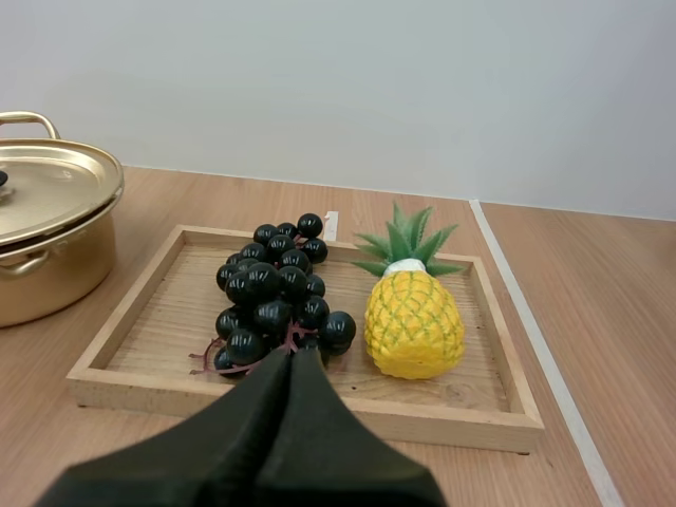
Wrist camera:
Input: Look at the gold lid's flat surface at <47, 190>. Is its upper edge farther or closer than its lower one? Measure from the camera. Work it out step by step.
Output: Normal (right, down, forward): (0.11, -0.84, -0.54)
Result: Farther.
